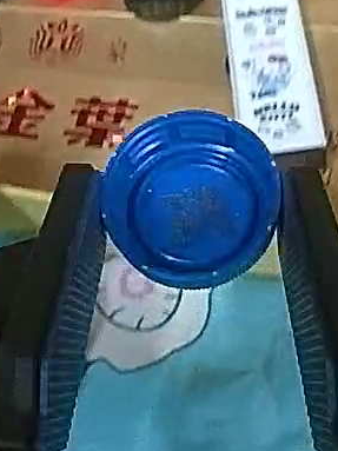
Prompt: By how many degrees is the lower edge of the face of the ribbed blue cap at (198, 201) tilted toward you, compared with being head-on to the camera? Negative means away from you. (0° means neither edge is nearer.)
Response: 8

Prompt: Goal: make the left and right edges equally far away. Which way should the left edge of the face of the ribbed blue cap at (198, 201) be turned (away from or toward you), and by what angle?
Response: Turn it 5 degrees toward me

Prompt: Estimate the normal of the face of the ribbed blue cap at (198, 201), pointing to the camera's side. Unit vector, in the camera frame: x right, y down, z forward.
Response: [-0.13, -0.10, -0.99]

